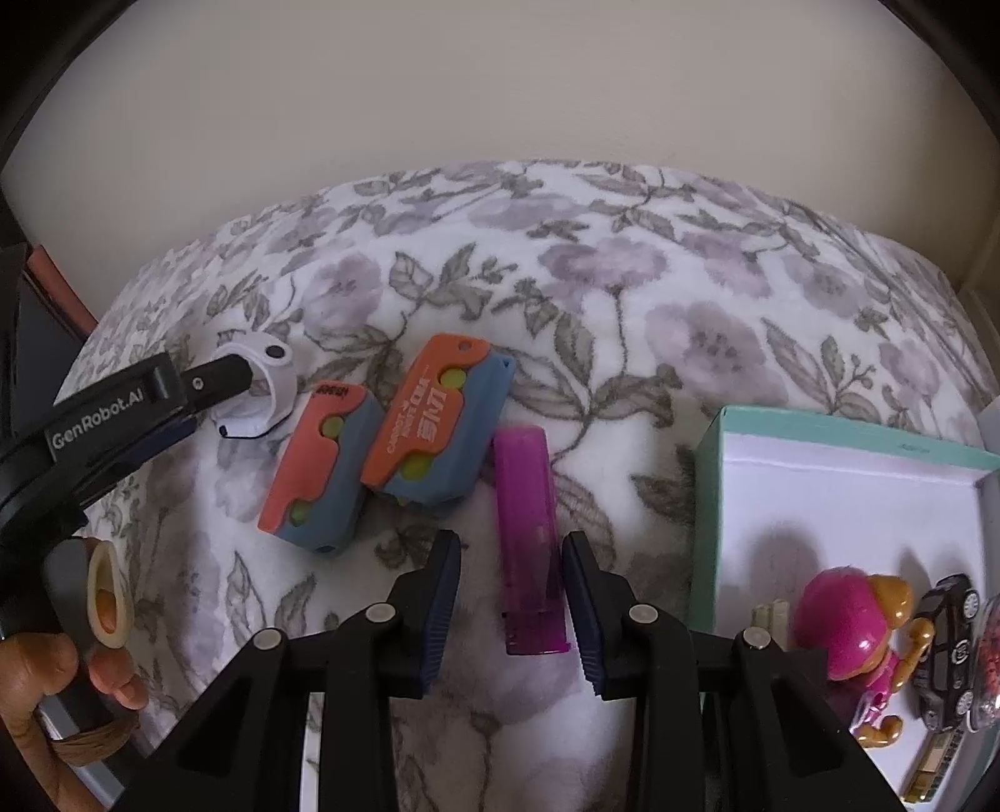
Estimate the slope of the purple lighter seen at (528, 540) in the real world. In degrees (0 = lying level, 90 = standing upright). 0 degrees
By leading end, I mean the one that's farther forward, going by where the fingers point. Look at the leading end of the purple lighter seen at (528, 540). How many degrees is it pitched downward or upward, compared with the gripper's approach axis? Up by 48 degrees
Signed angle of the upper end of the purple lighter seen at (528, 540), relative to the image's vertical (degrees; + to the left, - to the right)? 5
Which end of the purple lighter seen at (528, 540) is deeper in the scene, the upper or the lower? Upper
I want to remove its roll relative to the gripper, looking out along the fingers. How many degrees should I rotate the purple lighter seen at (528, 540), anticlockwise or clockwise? Turn it clockwise by 5 degrees
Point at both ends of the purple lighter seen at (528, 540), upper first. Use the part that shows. (518, 425) and (538, 655)
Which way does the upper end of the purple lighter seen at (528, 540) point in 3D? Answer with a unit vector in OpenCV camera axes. x=-0.06, y=-0.84, z=0.54
